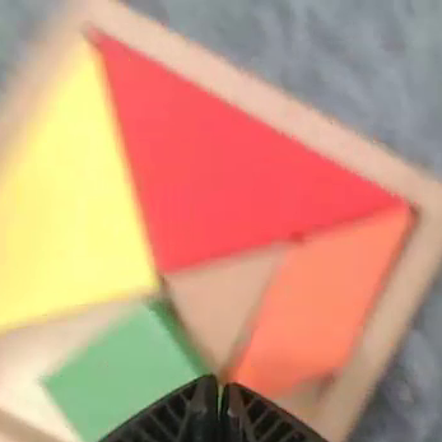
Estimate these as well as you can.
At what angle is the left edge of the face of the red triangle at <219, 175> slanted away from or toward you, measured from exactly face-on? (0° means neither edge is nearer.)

toward me by 1°

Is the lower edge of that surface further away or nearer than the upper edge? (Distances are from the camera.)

nearer

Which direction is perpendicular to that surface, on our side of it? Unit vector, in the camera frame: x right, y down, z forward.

[0.02, -0.21, -0.98]

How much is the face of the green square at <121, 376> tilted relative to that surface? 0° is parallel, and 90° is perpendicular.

4°

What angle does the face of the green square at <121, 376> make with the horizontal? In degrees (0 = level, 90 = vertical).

4°

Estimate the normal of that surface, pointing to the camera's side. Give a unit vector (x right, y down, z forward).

[-0.06, -0.20, -0.98]

